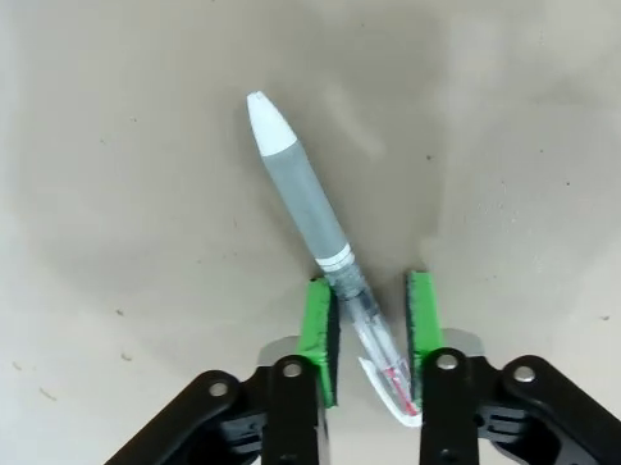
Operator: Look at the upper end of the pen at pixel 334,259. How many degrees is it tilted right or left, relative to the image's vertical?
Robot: 26 degrees left
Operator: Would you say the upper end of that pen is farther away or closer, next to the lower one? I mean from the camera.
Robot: closer
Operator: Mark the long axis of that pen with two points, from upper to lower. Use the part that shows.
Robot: 254,92 and 419,424
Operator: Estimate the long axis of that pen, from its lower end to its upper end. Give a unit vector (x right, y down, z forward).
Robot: x=-0.40, y=-0.79, z=-0.47
